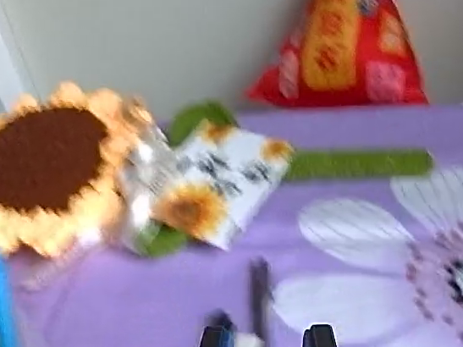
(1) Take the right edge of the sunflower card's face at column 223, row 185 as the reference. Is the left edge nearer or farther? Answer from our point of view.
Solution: Farther.
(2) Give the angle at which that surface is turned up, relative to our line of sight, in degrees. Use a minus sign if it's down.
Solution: 45
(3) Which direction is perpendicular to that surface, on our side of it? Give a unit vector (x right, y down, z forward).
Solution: (-0.17, -0.71, -0.69)
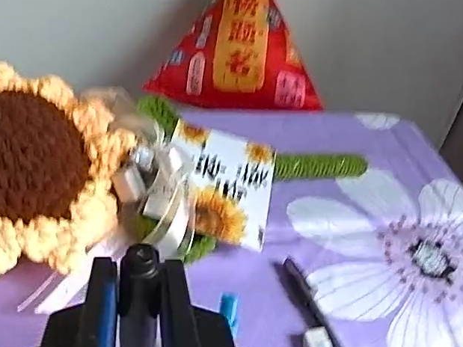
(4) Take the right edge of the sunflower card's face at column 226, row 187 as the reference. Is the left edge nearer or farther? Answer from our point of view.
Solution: Nearer.
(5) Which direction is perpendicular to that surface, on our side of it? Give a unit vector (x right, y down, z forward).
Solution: (0.27, -0.66, -0.70)
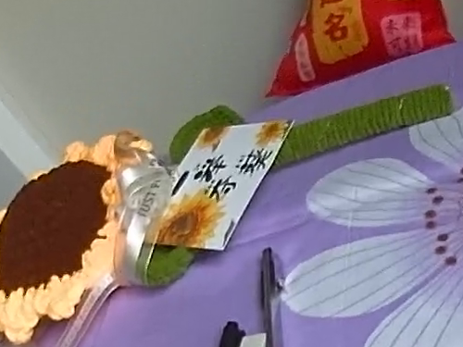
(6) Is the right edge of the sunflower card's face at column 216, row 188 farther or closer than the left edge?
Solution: Closer.
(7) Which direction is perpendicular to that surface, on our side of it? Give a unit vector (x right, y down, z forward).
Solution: (-0.50, -0.67, -0.56)
